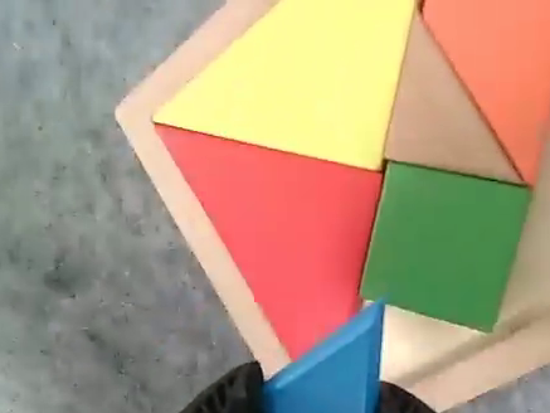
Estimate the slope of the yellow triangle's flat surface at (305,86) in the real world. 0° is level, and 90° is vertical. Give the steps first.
Normal (right, down, forward): [-0.45, 0.10, -0.89]
Up: [-0.49, -0.01, -0.87]
Result: 7 degrees

